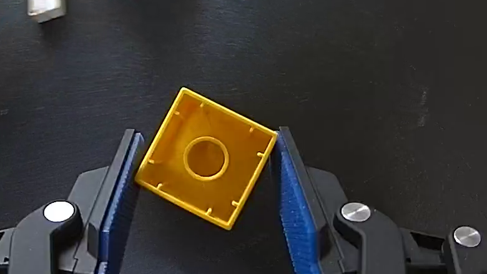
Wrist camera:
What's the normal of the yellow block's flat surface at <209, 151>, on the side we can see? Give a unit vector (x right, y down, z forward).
[0.04, -0.01, -1.00]
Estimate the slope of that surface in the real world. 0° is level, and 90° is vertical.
13 degrees
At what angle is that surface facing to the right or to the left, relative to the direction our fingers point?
4 degrees left
